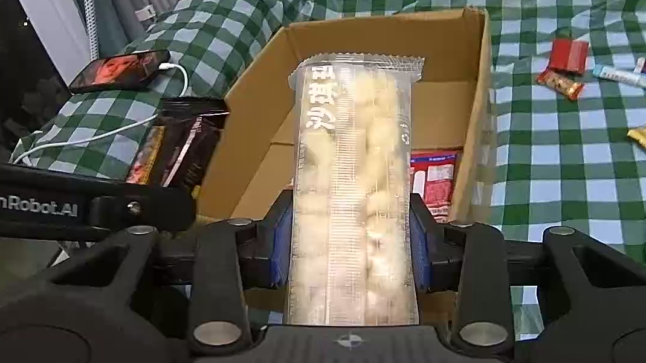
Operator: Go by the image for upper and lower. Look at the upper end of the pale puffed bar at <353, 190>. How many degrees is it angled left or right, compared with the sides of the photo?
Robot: 4 degrees right.
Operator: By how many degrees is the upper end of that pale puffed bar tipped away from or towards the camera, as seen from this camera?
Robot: 26 degrees away.
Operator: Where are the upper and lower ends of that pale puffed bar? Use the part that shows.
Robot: <361, 53> and <344, 327>
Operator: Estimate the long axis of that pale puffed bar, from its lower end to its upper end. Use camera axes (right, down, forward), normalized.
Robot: x=0.09, y=-0.91, z=0.41
